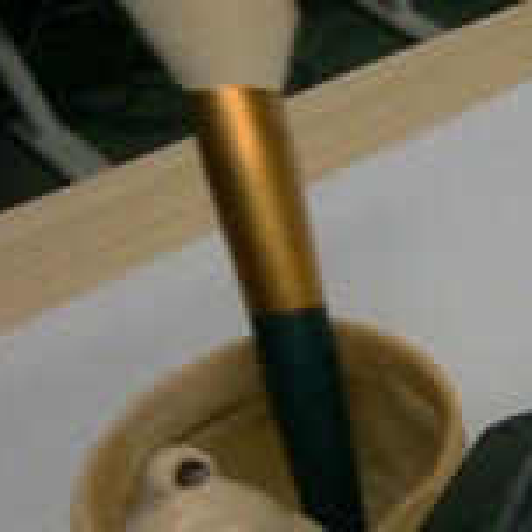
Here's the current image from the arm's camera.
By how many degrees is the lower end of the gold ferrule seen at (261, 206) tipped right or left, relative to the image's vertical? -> 14 degrees right
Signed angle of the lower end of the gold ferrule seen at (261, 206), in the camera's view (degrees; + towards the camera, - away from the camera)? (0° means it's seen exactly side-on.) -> 3
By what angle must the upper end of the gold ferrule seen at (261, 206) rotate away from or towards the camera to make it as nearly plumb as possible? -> turn it 39 degrees towards the camera
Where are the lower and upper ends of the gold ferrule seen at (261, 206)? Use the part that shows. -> (289, 312) and (232, 90)
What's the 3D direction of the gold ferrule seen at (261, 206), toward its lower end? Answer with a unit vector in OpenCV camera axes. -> (0.19, 0.98, 0.01)
